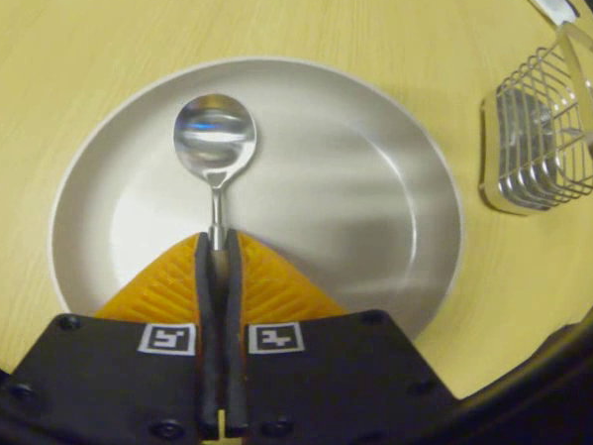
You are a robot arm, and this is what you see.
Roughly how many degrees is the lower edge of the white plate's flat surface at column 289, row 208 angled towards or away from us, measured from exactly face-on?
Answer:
Towards us by 8 degrees.
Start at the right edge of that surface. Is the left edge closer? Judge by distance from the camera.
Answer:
Yes.
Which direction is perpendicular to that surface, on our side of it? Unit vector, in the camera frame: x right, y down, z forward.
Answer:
x=0.17, y=-0.08, z=-0.98
